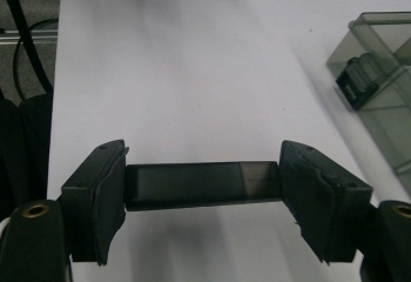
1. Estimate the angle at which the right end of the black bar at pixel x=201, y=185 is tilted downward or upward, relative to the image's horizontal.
upward by 3 deg
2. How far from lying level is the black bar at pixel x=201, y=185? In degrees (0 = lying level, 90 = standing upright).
5 deg
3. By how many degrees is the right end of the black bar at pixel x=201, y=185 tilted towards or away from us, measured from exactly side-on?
away from us by 8 deg
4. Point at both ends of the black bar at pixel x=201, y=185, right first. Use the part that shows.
x=280, y=180 and x=125, y=189
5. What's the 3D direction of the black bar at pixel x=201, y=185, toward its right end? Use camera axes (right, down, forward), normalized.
x=0.99, y=-0.05, z=0.15
